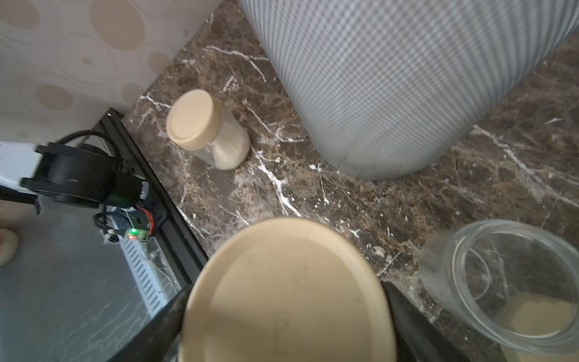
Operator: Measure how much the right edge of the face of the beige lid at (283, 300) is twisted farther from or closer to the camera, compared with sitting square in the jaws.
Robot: Closer by 4 degrees.
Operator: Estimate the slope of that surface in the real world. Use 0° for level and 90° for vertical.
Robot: 14 degrees.
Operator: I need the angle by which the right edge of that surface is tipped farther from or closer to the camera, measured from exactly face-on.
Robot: Closer by 5 degrees.
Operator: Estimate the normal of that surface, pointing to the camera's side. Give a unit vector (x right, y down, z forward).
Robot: [-0.06, -0.39, -0.92]
